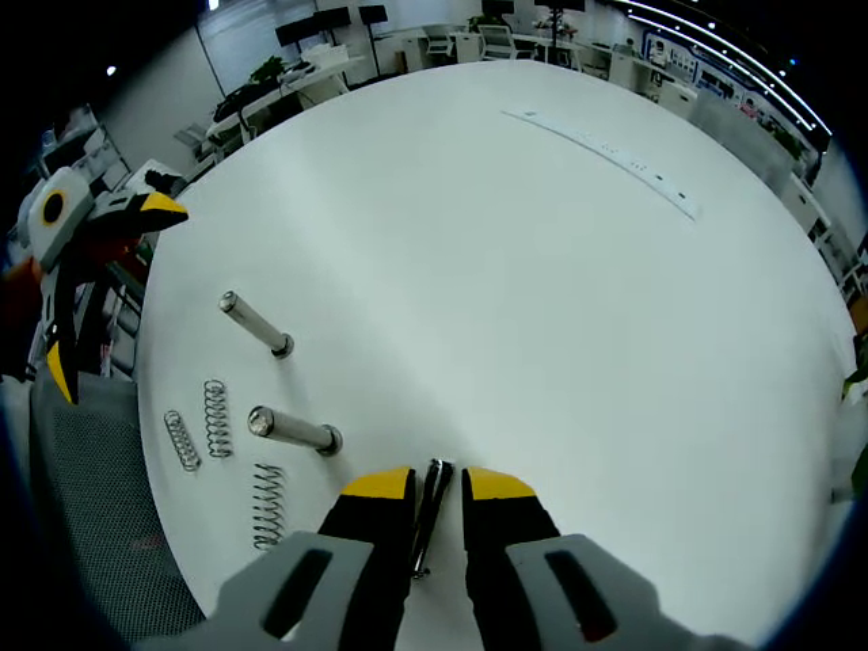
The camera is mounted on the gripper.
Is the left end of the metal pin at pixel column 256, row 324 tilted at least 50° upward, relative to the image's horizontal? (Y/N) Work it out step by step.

Ends: left column 222, row 296; right column 291, row 352
Result: N

